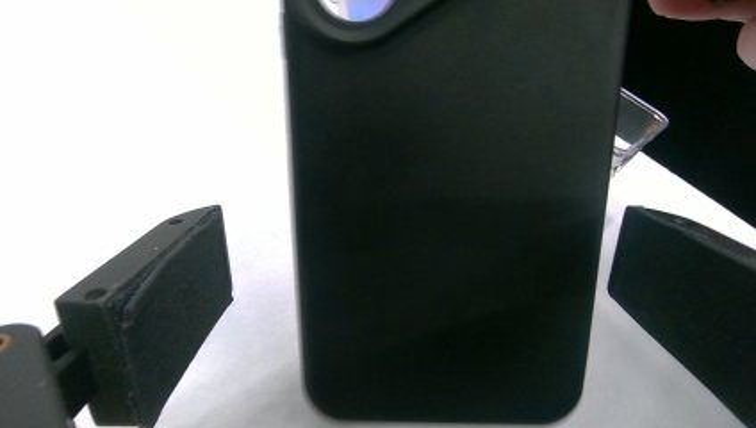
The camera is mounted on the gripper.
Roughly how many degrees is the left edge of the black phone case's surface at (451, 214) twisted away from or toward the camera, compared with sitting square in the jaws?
2° toward
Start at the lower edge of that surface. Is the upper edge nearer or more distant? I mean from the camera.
Nearer
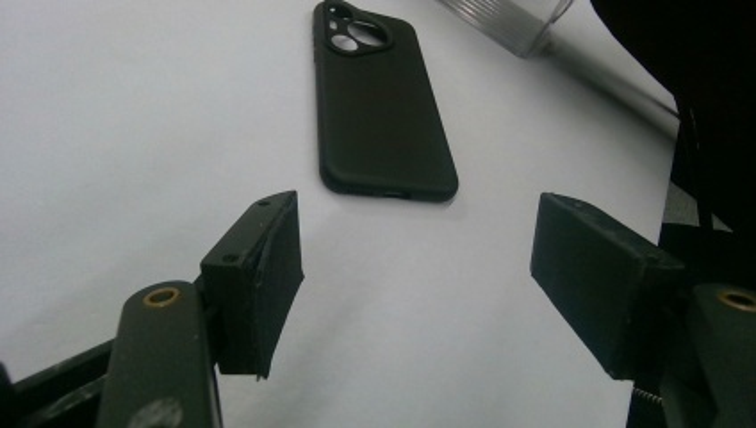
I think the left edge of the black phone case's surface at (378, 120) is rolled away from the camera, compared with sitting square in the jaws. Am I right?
No
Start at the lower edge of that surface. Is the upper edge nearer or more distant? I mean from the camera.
More distant
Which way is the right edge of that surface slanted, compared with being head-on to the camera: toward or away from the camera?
Away
